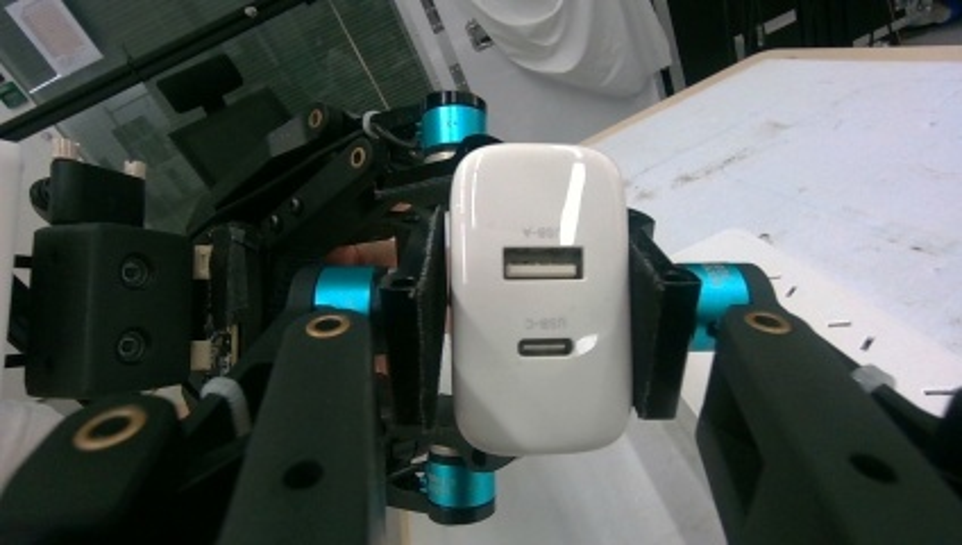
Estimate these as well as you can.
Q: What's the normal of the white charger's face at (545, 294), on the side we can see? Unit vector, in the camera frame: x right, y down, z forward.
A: (0.09, -0.06, -0.99)
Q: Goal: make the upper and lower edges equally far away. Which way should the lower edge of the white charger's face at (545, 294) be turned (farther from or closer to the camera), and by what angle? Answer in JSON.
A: {"turn": "farther", "degrees": 1}
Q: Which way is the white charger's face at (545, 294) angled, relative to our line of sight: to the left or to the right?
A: right
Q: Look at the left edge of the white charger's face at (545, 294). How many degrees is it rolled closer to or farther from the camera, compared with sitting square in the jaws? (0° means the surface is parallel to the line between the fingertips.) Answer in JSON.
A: {"direction": "closer", "degrees": 5}
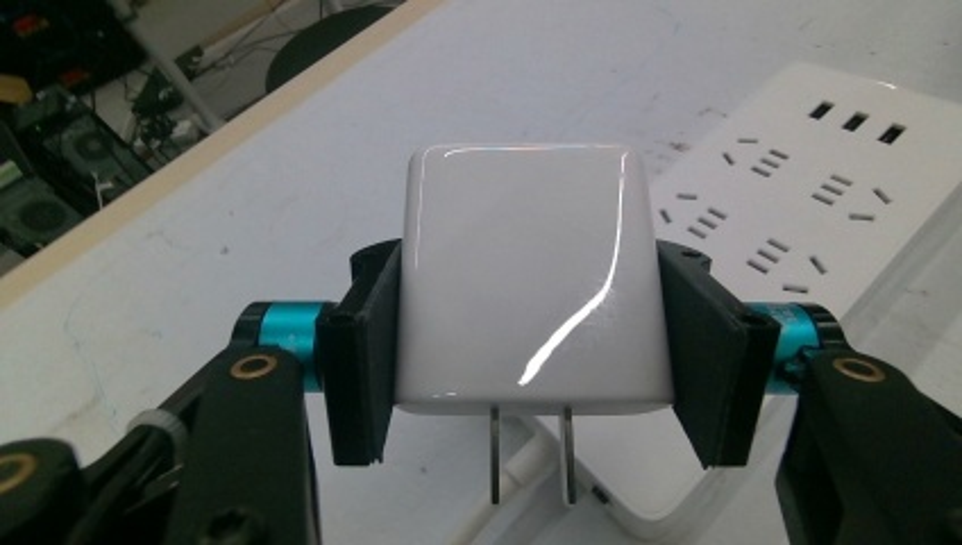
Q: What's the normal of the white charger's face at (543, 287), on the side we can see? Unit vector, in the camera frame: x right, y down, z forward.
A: (-0.06, -0.32, -0.95)
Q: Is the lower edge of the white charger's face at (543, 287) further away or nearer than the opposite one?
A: nearer
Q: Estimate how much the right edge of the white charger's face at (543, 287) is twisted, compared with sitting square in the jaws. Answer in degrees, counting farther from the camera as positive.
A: -3
